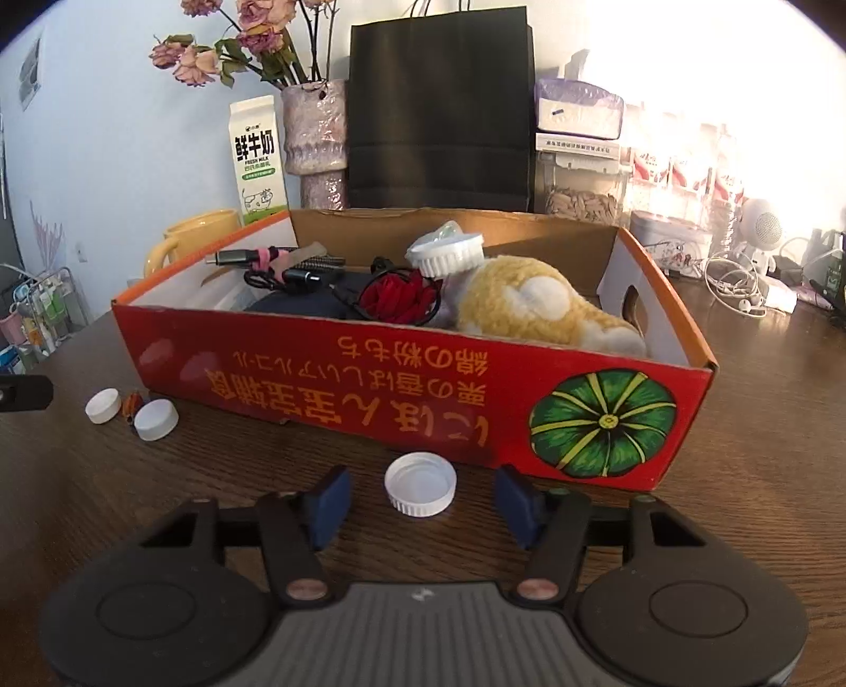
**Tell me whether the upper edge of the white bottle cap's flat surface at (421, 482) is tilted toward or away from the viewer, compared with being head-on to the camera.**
Away

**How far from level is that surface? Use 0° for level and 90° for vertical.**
4 degrees

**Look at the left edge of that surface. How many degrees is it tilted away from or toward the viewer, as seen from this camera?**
3 degrees away

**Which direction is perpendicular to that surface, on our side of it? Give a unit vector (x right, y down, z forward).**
x=-0.04, y=-0.83, z=-0.56

